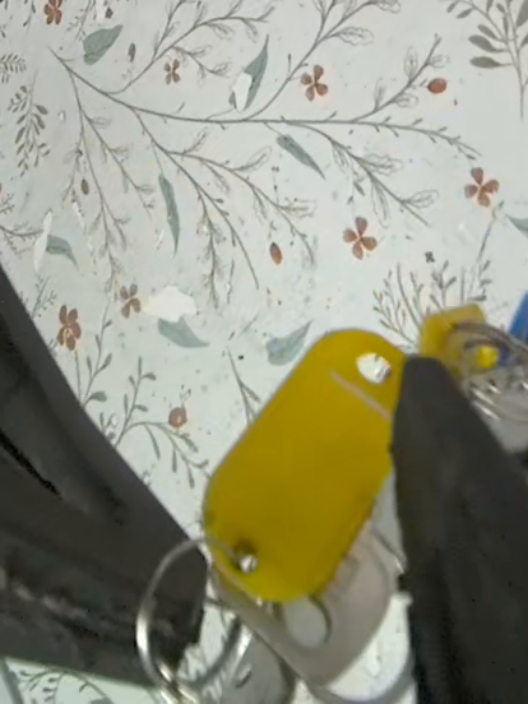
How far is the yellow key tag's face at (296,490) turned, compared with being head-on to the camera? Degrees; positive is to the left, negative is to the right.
10

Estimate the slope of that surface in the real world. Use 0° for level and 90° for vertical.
41 degrees

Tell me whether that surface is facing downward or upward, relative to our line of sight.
up

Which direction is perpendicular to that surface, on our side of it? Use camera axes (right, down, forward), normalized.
x=-0.19, y=-0.48, z=-0.85

